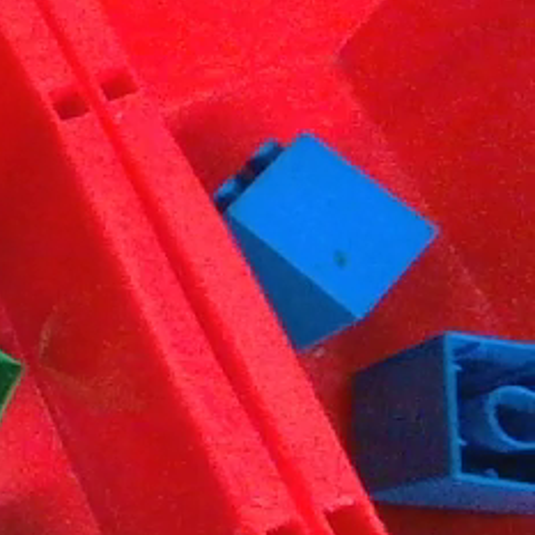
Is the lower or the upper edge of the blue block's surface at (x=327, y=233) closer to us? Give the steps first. Normal (right, down, forward): [0.37, -0.35, -0.86]
Result: lower
